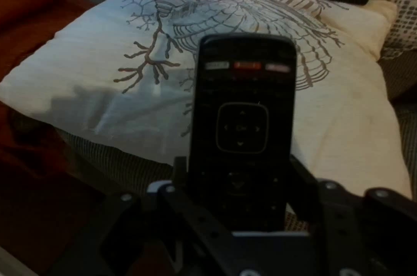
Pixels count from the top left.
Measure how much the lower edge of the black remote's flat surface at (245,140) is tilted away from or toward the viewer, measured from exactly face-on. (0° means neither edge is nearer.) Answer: Away by 4 deg.
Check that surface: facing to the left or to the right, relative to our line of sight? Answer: Right.
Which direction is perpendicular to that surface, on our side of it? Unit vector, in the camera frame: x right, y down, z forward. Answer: (0.08, 0.05, -1.00)
